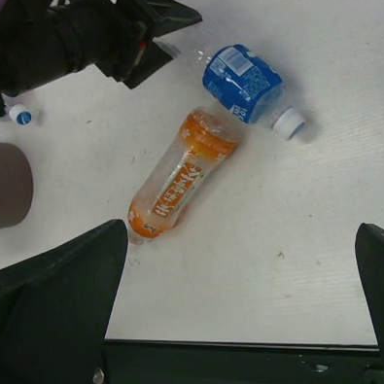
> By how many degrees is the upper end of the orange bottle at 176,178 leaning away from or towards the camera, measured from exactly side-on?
towards the camera by 28 degrees
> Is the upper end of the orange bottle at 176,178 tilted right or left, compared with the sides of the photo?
right
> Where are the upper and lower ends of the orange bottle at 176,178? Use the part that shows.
219,117 and 131,242
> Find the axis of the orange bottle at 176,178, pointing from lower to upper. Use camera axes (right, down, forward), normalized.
[0.52, -0.72, -0.46]
